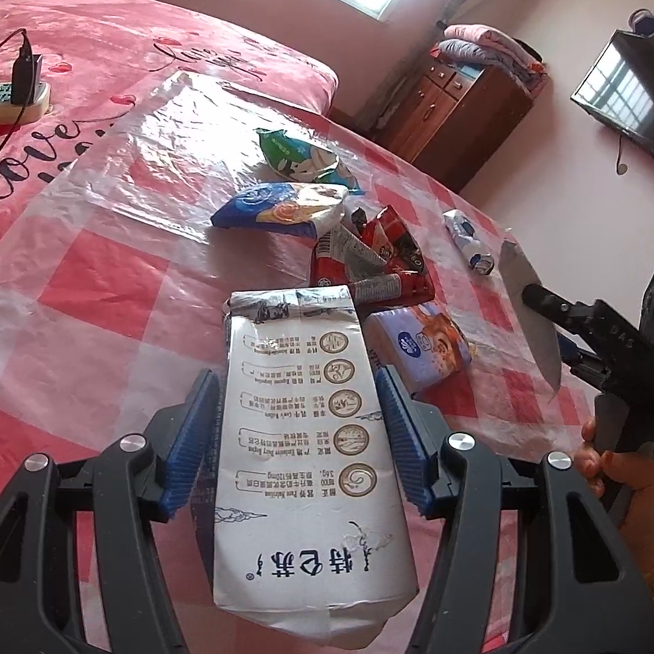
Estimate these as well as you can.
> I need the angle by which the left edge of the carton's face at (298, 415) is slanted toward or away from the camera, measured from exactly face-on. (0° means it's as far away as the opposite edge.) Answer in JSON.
{"direction": "toward", "degrees": 1}
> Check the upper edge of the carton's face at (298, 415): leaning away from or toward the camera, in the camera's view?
Away.
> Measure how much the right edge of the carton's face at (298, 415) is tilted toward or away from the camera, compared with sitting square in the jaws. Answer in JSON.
{"direction": "none", "degrees": 0}
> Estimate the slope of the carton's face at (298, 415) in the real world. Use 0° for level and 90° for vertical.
25 deg.
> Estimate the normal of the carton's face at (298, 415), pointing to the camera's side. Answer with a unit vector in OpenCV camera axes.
[0.09, -0.56, -0.82]
